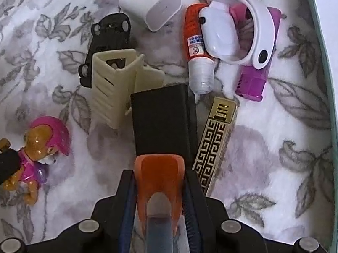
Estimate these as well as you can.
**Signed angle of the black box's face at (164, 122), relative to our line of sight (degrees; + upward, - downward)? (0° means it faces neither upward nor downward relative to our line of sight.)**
9

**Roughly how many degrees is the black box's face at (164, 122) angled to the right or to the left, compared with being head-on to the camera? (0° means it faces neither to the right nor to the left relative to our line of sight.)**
to the left by 16 degrees

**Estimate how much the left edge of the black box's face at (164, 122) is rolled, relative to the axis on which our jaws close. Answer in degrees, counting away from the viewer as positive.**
18

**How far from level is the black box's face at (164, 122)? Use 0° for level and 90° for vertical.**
8 degrees

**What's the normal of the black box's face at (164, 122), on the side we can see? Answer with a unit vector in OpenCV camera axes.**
x=-0.26, y=-0.13, z=-0.96

